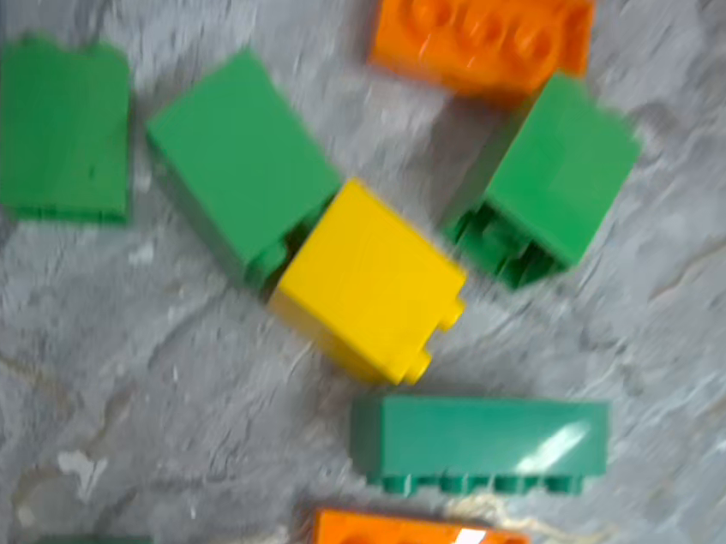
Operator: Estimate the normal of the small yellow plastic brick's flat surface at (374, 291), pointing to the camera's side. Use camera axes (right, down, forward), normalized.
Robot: (0.25, -0.20, -0.95)
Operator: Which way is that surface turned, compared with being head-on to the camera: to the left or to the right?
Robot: Right.
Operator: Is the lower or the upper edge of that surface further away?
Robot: Upper.
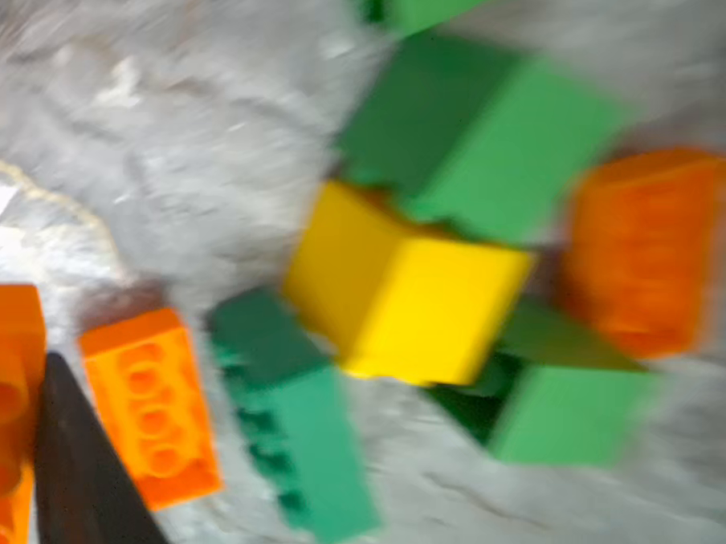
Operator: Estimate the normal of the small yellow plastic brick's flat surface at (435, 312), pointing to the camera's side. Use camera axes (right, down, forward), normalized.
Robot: (0.56, 0.50, -0.66)
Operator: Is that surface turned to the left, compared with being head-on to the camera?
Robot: No.
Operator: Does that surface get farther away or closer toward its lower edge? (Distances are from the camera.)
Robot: Farther away.
